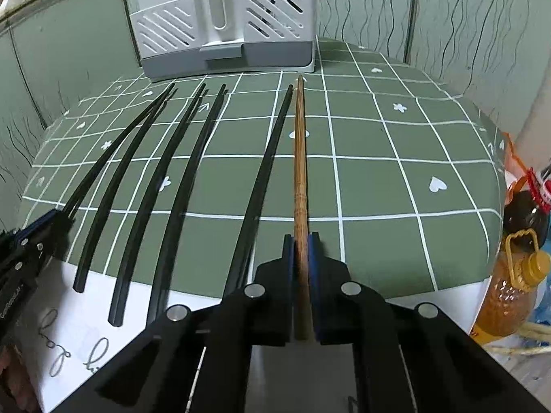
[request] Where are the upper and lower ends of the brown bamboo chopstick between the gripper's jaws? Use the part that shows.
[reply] x=298, y=75 and x=303, y=339
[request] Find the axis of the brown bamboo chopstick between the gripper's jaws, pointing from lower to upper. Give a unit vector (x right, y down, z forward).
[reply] x=0.05, y=-0.81, z=0.59
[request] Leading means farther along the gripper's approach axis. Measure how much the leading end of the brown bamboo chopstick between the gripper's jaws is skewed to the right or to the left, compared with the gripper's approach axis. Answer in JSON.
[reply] {"direction": "none", "degrees": 0}
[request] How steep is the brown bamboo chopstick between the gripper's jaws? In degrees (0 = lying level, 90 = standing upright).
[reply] 0 degrees
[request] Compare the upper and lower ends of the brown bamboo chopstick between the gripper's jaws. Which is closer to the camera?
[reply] lower
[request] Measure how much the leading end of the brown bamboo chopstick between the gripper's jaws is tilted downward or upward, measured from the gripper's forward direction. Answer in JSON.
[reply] {"direction": "up", "degrees": 34}
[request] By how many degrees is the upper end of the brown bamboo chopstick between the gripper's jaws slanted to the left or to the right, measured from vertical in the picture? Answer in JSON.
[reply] {"direction": "left", "degrees": 1}
